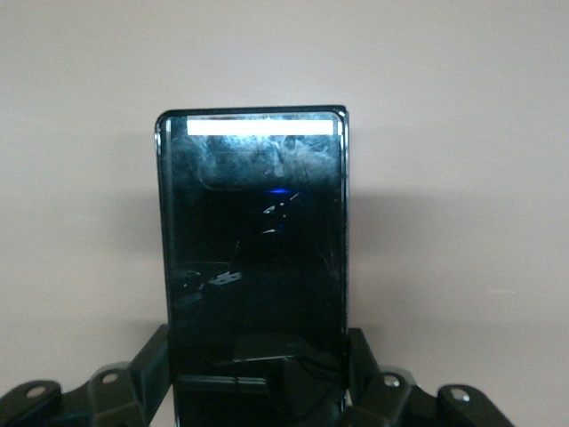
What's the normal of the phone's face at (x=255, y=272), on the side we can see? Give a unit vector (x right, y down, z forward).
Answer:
[-0.04, 0.13, -0.99]
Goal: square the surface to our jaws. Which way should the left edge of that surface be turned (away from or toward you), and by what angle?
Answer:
turn it toward me by 3 deg
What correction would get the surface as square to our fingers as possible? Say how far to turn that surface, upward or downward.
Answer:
turn it up by 1 deg
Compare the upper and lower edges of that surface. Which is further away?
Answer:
lower
